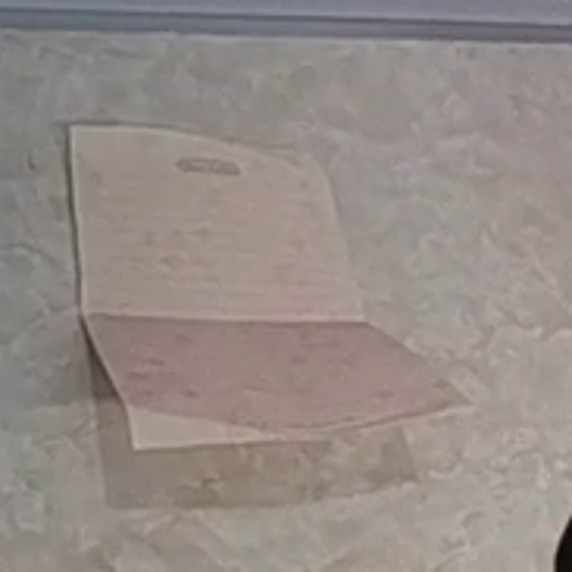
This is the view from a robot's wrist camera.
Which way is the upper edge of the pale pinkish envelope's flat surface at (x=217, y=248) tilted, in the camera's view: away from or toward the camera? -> away
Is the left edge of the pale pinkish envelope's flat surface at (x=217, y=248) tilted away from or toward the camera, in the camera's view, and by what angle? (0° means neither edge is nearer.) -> 23° toward
